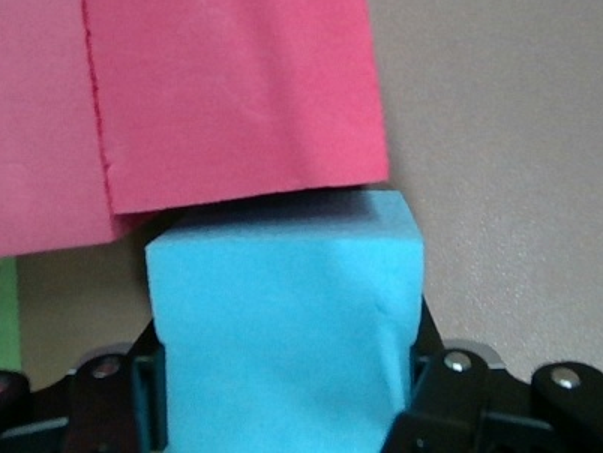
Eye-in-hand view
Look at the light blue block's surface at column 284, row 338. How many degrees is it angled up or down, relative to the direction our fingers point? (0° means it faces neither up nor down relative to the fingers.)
up by 4°
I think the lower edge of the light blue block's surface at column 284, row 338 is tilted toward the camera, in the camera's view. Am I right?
no
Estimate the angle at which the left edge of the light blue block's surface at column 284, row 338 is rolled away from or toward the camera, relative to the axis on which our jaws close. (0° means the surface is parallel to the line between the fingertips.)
away by 1°
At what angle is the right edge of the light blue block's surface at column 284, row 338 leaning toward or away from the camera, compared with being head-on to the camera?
toward by 6°
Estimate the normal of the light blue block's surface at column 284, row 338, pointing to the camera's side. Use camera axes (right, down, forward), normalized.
[-0.07, 0.27, -0.96]
